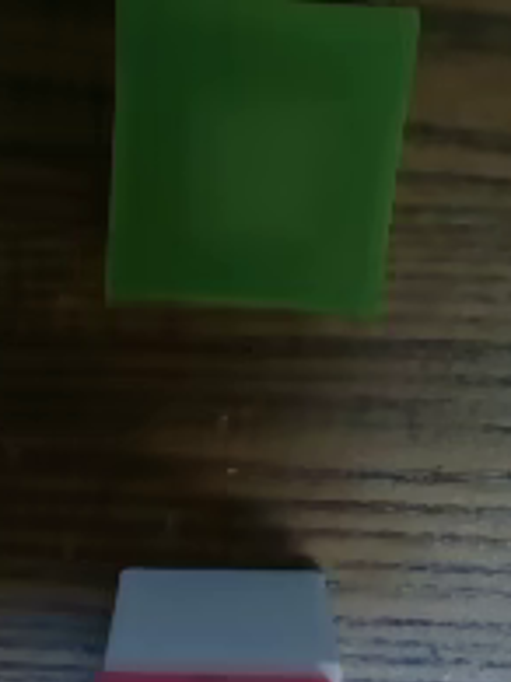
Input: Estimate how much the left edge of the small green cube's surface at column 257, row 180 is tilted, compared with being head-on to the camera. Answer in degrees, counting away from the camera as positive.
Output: -3
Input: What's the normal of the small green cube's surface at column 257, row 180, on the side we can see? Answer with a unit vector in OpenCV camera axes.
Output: (0.05, 0.21, -0.98)
